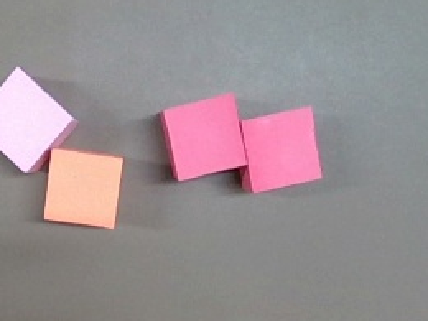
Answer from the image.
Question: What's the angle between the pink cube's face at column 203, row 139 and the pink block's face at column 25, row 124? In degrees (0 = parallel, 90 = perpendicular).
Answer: 1 degree

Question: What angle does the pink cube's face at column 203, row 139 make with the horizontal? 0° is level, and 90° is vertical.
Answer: 1 degree

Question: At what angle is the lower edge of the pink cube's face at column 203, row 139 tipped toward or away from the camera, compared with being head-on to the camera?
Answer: 0 degrees

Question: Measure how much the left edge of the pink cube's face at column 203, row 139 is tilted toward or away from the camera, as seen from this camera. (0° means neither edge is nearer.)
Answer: toward the camera by 4 degrees

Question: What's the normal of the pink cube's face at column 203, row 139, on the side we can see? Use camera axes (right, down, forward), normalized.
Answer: [0.09, 0.03, -1.00]

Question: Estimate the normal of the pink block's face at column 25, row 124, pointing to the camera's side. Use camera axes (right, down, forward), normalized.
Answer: [0.10, 0.05, -0.99]

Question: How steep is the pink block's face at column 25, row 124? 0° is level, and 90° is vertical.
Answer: 1 degree

